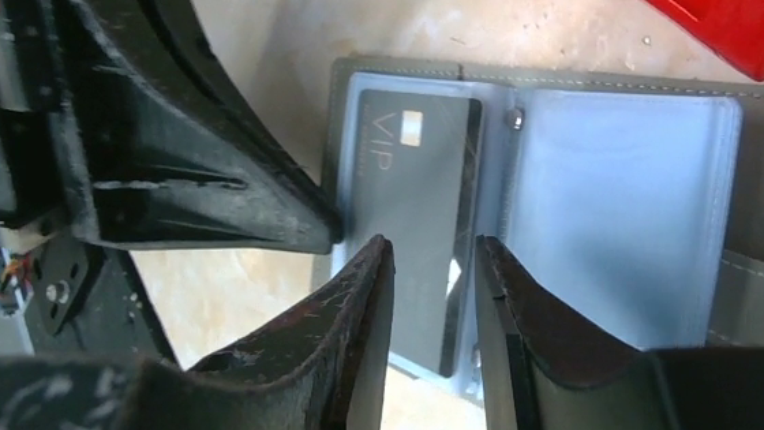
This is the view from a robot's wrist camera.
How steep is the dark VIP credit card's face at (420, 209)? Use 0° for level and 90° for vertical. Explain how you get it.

Normal (right, down, forward): (-0.64, 0.05, -0.77)
Up: (-0.67, 0.01, -0.74)
Result: 3 degrees

